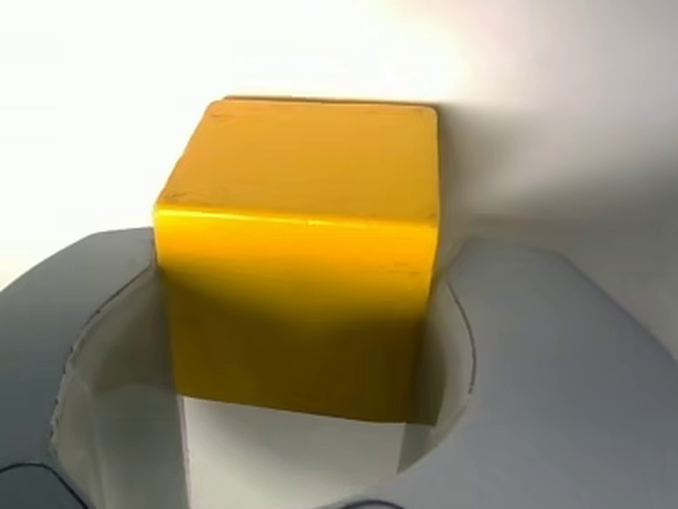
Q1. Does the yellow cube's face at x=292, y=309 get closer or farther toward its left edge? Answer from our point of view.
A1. Farther.

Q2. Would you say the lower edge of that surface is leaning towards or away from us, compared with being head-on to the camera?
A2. Away from us.

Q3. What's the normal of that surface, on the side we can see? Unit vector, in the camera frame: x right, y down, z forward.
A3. [-0.11, 0.53, -0.84]

